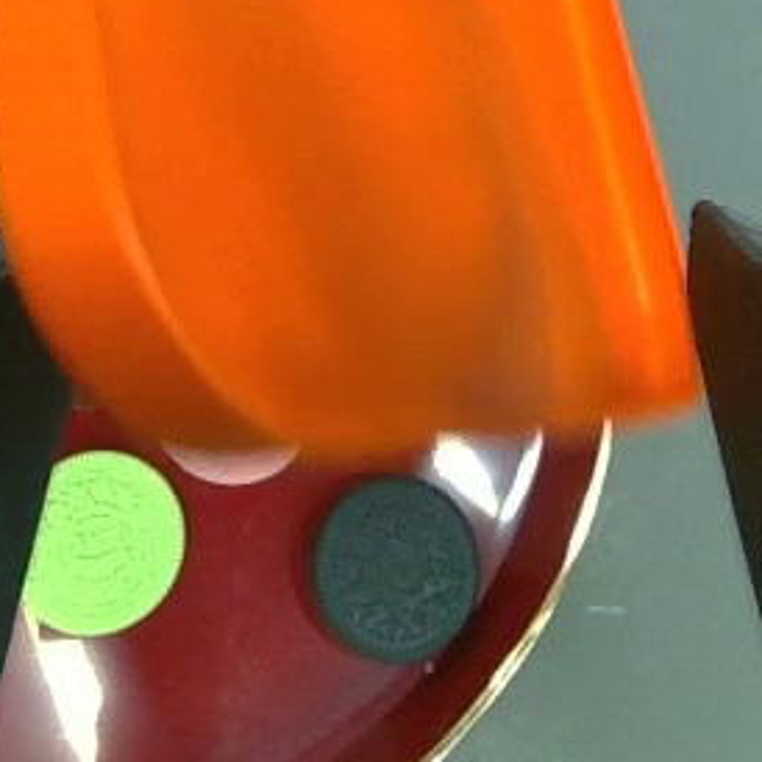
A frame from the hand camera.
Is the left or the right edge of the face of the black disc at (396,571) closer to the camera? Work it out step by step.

Normal (right, down, forward): x=0.18, y=-0.17, z=-0.97
Result: the left edge

